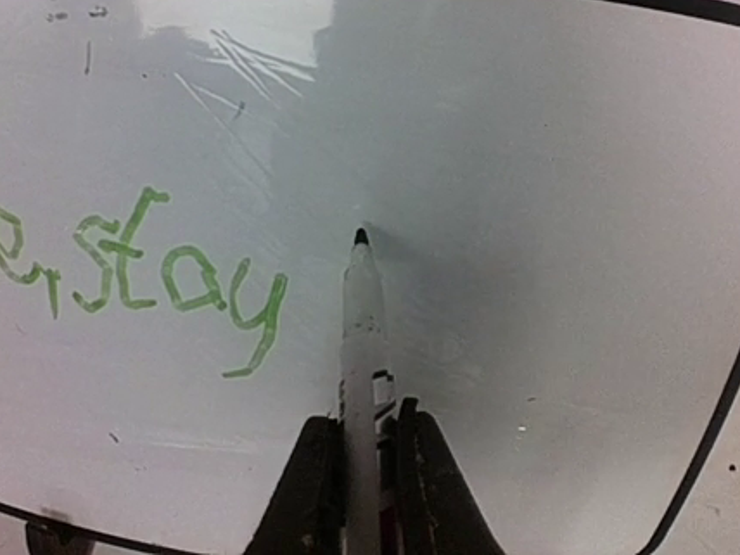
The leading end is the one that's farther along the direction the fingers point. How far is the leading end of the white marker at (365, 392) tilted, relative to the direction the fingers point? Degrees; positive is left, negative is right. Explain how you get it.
Ends: upper (368, 230); lower (362, 554)
Axis, lower to upper (right, down, forward): (0.01, -0.51, 0.86)
Fingers: (-0.01, -0.63, 0.78)
Result: -1

